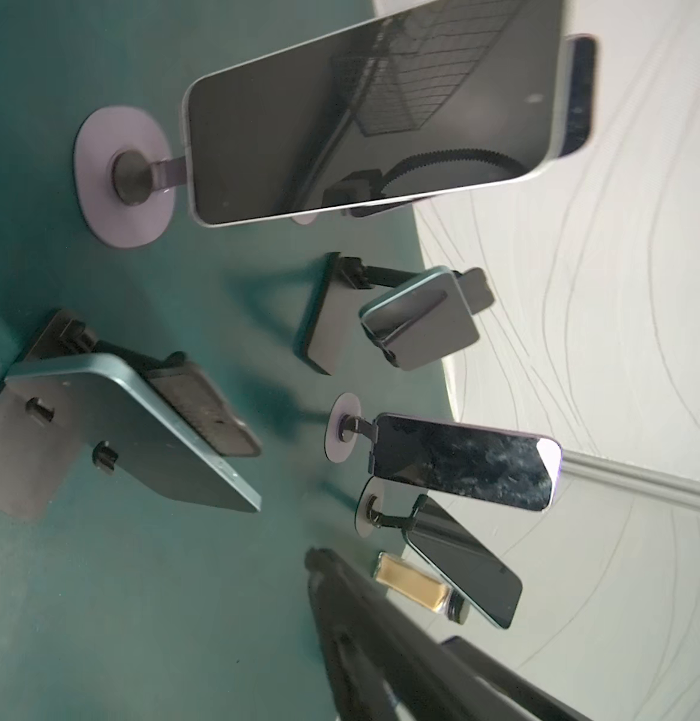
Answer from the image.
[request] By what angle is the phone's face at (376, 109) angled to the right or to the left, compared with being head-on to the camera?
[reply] 2 degrees right
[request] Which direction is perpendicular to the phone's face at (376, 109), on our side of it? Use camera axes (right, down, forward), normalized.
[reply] [0.01, 0.29, -0.96]
